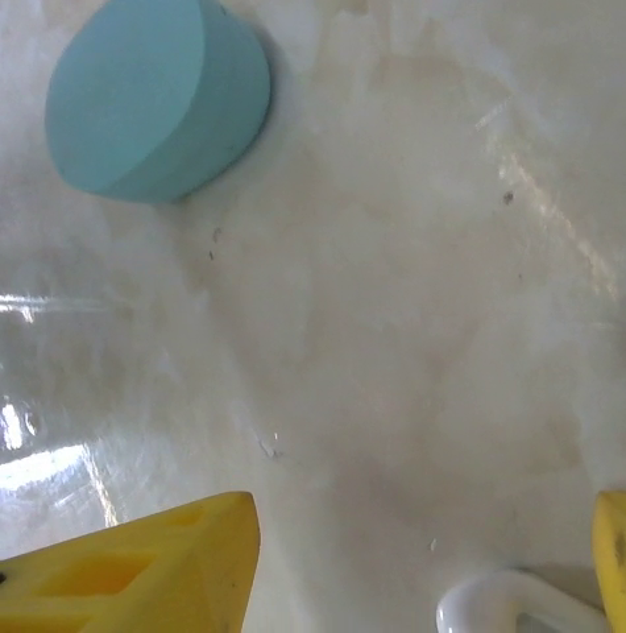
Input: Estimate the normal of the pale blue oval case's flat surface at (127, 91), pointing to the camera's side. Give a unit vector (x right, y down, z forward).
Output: (-0.61, 0.03, -0.79)
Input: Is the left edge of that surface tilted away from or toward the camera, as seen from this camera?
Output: away
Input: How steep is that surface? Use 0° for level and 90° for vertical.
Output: 2°
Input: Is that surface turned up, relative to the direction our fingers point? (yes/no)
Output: yes
